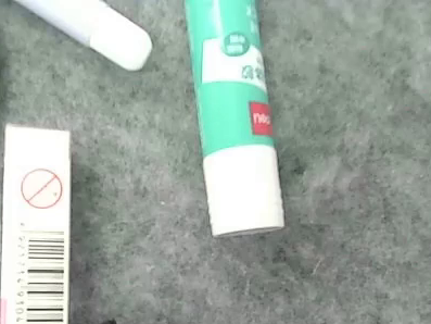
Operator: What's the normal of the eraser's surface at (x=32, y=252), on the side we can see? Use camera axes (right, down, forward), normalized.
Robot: [0.30, -0.24, -0.92]
